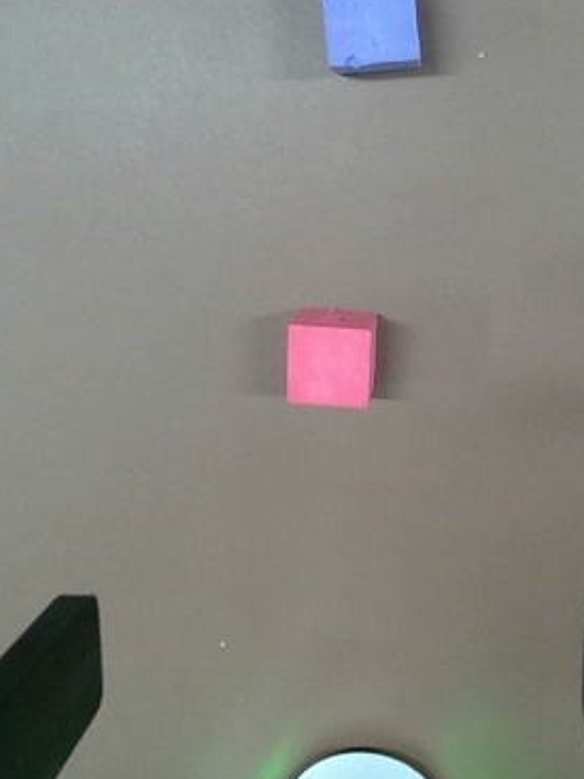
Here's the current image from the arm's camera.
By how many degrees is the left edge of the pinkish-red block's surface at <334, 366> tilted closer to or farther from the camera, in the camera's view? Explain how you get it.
Normal (right, down, forward): [-0.17, 0.28, -0.94]
Result: farther from the camera by 7 degrees

